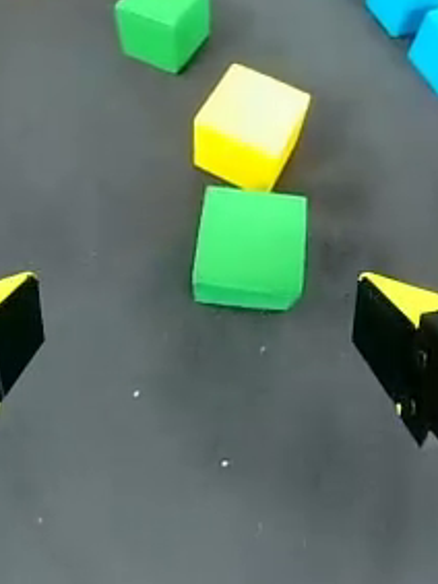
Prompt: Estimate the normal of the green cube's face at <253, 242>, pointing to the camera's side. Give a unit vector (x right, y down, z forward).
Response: (0.02, -0.21, -0.98)

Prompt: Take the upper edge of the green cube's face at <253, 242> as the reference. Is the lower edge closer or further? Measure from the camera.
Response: closer

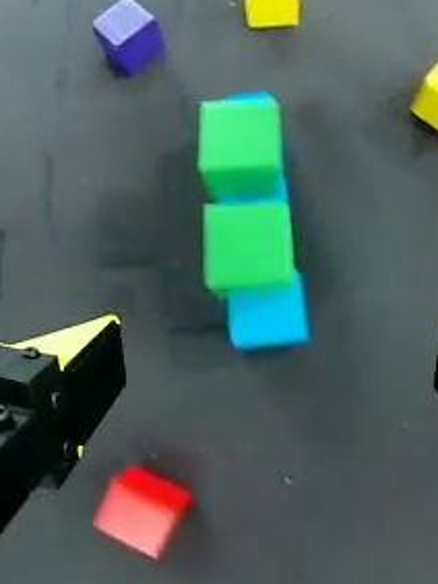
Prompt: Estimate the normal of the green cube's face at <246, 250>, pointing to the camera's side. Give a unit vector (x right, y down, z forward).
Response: (-0.15, -0.12, -0.98)

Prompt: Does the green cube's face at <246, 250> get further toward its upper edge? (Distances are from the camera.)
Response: yes

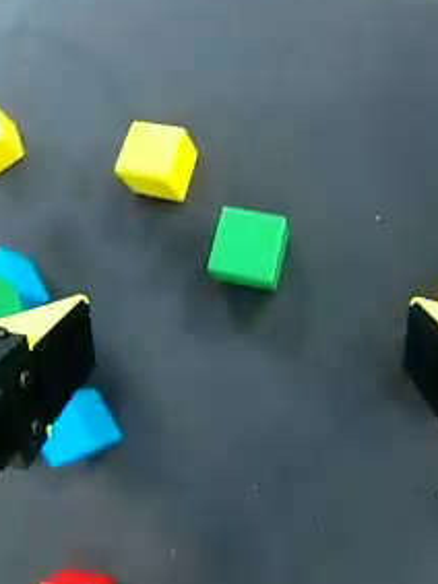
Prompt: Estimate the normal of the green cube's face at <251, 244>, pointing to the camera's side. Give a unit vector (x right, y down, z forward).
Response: (-0.19, -0.14, -0.97)

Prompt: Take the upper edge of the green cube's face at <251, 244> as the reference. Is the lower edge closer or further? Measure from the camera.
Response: closer

